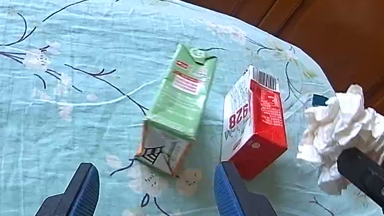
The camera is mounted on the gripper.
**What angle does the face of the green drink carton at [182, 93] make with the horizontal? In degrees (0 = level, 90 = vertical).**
8 degrees

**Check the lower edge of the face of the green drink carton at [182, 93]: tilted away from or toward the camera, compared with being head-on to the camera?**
toward the camera

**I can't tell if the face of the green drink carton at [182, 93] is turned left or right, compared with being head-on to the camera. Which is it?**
right

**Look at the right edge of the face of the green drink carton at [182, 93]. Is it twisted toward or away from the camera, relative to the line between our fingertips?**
away from the camera

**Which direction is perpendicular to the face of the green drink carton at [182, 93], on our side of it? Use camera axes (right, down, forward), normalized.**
(0.33, -0.60, -0.73)

